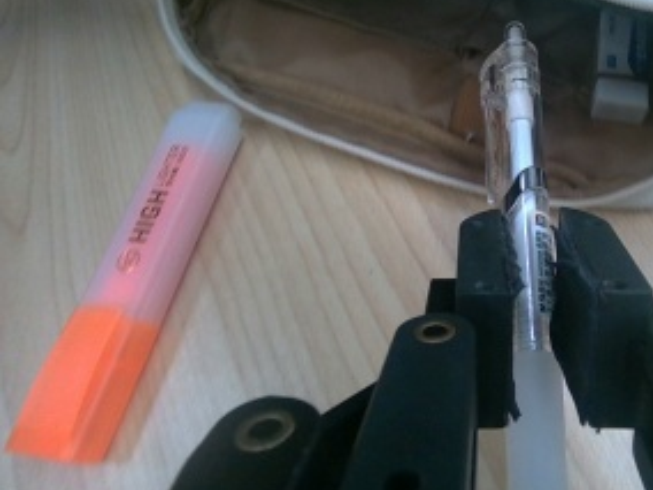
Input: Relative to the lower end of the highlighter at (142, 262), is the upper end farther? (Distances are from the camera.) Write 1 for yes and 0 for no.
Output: 1
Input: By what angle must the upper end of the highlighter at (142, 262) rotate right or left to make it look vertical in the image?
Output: turn it 25° left
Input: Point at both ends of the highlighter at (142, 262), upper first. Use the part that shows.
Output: (216, 100) and (52, 460)
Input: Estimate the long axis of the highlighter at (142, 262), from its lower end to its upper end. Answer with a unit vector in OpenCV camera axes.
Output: x=0.26, y=-0.92, z=0.29
